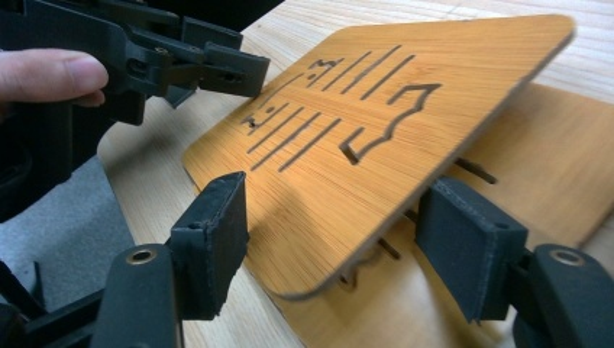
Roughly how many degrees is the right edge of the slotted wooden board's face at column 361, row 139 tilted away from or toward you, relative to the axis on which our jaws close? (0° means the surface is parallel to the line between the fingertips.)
27° toward
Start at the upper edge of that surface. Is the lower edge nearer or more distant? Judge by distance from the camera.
nearer
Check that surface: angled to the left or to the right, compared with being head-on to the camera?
left
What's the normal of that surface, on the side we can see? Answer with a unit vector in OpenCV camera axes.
[-0.45, -0.67, -0.58]
